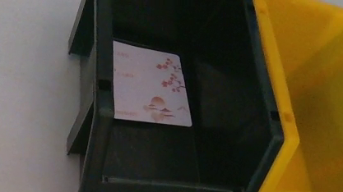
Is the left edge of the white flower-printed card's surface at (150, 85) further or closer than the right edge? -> Closer.
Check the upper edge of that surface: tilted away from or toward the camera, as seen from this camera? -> Away.
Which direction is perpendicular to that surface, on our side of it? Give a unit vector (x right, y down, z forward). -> [0.46, -0.54, -0.71]
